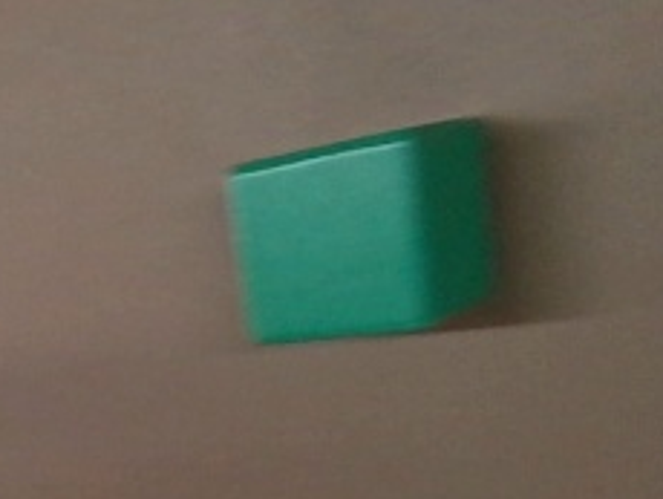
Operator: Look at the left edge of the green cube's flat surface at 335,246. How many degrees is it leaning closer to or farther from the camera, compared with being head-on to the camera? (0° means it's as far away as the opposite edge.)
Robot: farther from the camera by 22 degrees
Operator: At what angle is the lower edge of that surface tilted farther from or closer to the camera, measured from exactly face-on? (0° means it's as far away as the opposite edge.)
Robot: farther from the camera by 6 degrees
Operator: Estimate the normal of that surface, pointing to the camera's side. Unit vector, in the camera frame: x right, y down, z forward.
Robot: x=-0.37, y=0.10, z=-0.92
